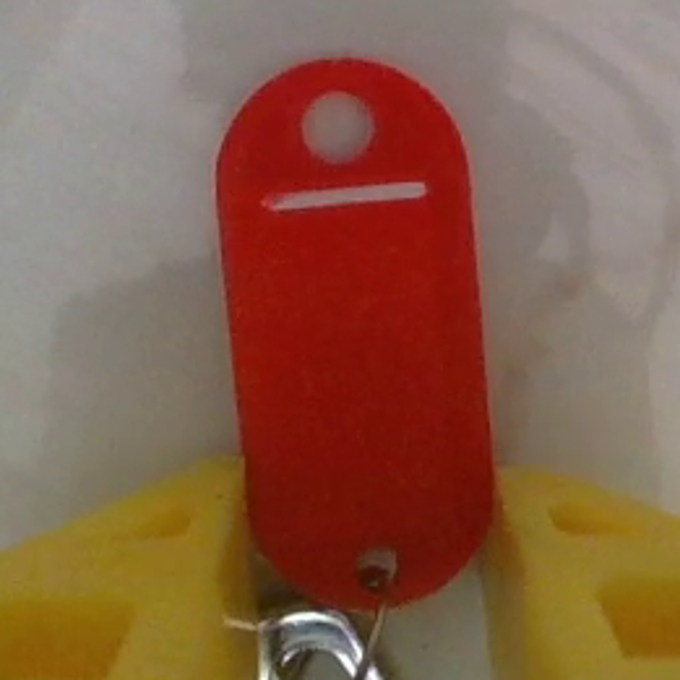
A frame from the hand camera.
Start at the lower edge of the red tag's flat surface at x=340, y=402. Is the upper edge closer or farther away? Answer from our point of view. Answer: closer
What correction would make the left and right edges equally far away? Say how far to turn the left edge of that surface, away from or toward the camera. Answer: turn it toward the camera by 2 degrees
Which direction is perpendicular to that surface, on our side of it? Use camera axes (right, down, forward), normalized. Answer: x=-0.03, y=0.27, z=-0.96
